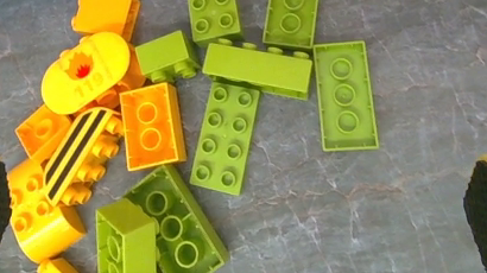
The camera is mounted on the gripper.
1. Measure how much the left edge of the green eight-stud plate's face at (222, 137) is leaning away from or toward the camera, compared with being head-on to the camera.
13 degrees away
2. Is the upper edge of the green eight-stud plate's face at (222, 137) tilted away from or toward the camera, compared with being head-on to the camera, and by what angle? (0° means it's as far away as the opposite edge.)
5 degrees away
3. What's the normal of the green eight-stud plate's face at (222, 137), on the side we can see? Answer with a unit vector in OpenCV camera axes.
x=-0.18, y=-0.08, z=-0.98
